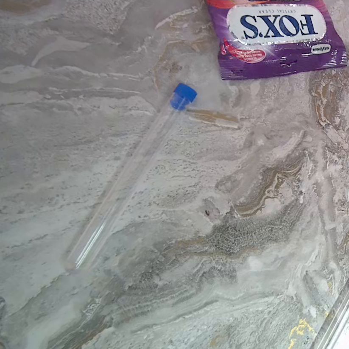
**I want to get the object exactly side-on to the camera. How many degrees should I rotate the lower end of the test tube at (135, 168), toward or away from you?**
turn it away from me by 2 degrees

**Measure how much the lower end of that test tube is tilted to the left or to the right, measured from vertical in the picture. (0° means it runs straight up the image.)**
left by 32 degrees

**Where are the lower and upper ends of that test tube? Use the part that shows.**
(71, 269) and (187, 85)

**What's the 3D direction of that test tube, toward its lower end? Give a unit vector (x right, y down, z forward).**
(-0.43, 0.90, -0.05)

